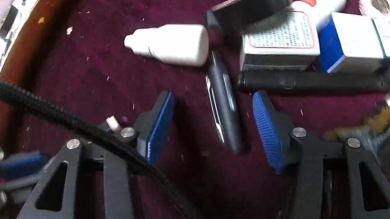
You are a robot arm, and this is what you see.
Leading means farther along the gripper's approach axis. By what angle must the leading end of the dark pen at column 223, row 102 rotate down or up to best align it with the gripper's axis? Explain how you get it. Ends: upper column 212, row 50; lower column 234, row 154
Axis, lower to upper (right, down, forward): [-0.17, -0.98, 0.12]
Fingers: [0.08, -0.55, 0.83]
Result: turn it down by 50°
